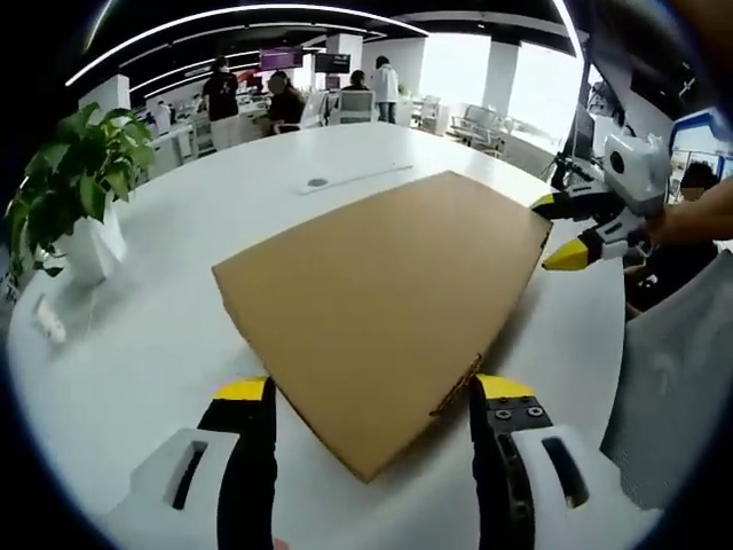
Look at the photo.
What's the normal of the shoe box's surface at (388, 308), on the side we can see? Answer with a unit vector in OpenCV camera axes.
(0.07, -0.69, -0.72)

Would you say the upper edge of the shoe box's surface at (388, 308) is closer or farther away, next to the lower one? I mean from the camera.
farther away

